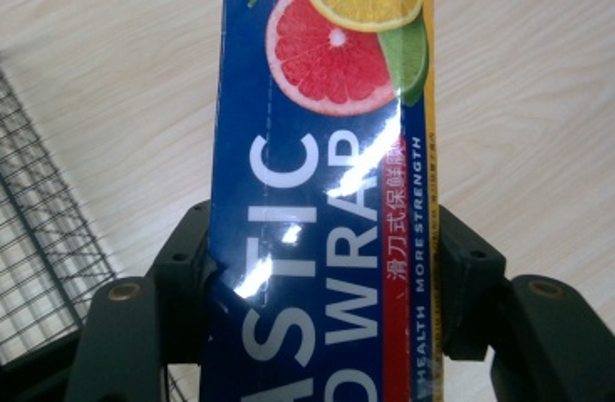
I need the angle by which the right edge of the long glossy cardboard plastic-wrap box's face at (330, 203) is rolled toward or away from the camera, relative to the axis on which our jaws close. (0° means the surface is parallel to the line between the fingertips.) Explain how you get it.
Normal (right, down, forward): x=0.07, y=-0.13, z=-0.99
Line between the fingertips: x=1.00, y=0.00, z=0.08
Result: 0 degrees

